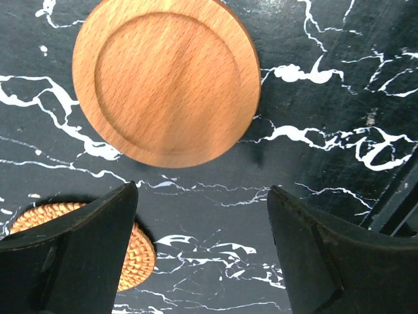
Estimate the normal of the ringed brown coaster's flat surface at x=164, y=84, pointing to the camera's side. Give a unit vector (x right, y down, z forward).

x=0.04, y=0.55, z=-0.83

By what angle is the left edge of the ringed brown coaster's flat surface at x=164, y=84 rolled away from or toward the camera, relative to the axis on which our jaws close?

2 degrees toward the camera

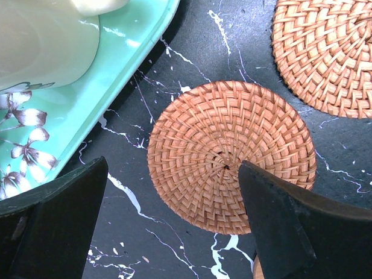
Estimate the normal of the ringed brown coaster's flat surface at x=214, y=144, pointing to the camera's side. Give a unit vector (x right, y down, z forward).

x=-0.20, y=0.30, z=-0.94

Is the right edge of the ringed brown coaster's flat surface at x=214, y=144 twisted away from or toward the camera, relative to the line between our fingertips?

Toward the camera

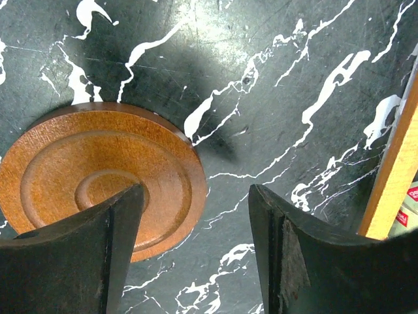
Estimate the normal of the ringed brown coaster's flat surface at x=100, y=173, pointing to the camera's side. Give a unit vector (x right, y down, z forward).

x=0.24, y=0.50, z=-0.83

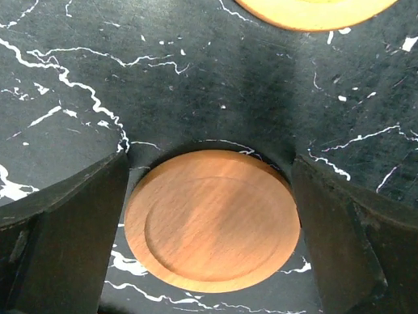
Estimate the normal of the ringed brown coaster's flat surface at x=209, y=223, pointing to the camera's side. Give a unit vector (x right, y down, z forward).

x=-0.01, y=0.50, z=-0.86

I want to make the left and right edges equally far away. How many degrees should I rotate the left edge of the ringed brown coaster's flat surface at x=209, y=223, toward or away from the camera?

0 degrees

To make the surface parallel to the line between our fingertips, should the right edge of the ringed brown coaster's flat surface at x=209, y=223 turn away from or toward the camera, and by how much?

Turn it 1 degree toward the camera

